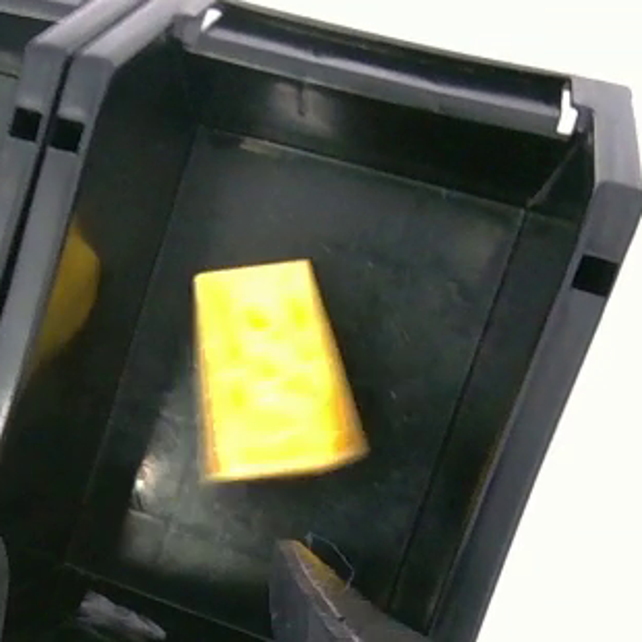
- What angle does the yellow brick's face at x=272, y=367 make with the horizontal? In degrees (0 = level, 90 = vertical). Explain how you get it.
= Normal (right, down, forward): (0.02, -0.37, -0.93)
Up: (-0.01, -0.11, -0.99)
Result: 16 degrees
